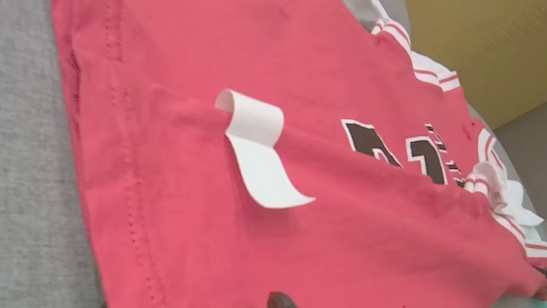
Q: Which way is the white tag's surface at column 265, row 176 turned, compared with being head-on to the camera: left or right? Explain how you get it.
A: Normal (right, down, forward): [0.60, -0.63, -0.49]
Result: right
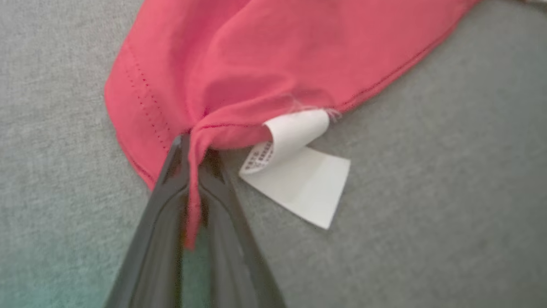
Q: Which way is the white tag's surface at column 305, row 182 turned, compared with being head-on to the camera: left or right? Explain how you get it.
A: Normal (right, down, forward): [0.26, -0.38, -0.89]
Result: right
